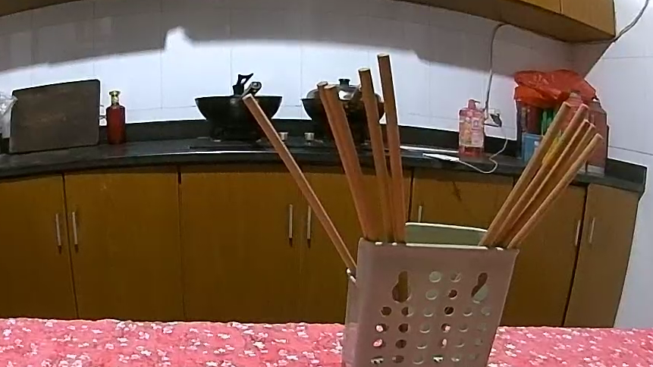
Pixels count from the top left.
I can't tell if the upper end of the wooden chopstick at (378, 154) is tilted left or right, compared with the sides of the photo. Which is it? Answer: Left
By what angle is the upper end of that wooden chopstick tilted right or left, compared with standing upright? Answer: Left by 11°
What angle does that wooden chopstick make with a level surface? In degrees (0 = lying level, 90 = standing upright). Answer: 67°
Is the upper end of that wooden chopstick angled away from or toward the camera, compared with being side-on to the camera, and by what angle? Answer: Toward the camera by 24°
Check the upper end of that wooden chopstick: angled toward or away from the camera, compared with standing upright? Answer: Toward the camera
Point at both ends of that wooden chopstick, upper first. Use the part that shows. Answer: (363, 68) and (390, 241)
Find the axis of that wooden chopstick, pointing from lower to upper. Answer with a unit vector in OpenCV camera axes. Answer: (-0.17, -0.89, -0.43)
